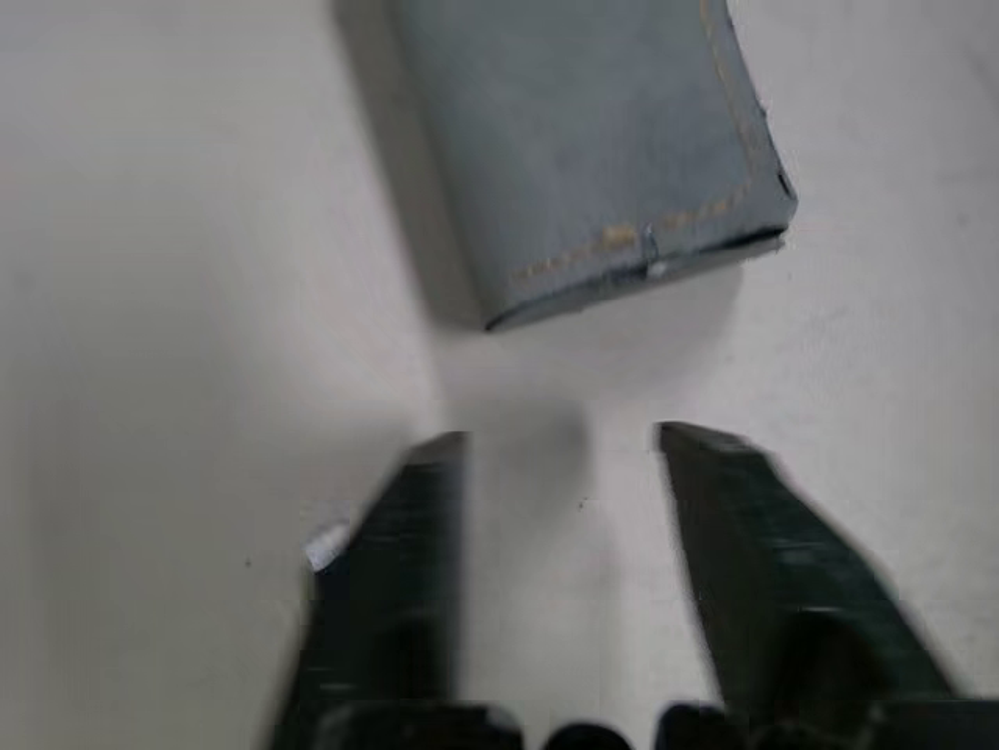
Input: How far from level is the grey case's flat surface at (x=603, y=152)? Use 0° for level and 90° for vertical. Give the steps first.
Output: Normal (right, down, forward): [0.00, -0.15, -0.99]
Up: [-0.02, -0.04, -1.00]
Result: 6 degrees
